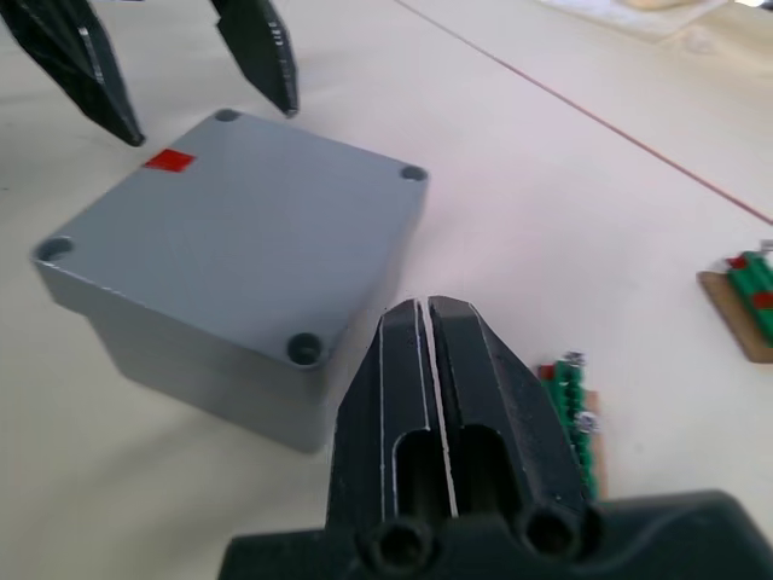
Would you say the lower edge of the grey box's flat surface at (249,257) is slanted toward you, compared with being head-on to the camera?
Yes.
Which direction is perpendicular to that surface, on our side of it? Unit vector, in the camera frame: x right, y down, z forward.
(0.18, -0.66, -0.73)
